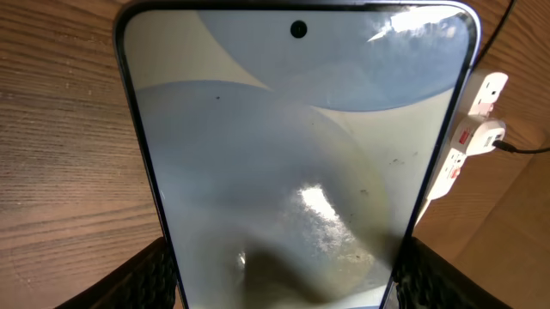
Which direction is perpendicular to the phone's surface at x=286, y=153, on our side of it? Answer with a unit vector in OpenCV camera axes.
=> [0.00, 0.44, -0.90]
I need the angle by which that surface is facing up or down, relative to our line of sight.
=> down by 26 degrees
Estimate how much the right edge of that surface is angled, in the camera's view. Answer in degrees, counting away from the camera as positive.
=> 2
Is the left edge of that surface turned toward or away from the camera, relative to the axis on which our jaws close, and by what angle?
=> 0 degrees
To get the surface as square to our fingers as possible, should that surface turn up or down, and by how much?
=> 0 degrees
